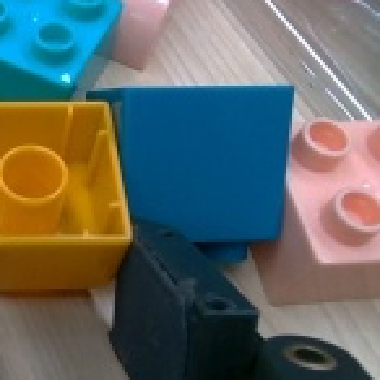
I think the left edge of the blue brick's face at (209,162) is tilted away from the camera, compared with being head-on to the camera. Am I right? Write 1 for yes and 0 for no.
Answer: 0
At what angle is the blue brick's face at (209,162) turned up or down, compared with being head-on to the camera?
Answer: down by 11 degrees
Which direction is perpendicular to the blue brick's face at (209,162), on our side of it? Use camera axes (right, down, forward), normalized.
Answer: x=0.34, y=0.22, z=-0.91
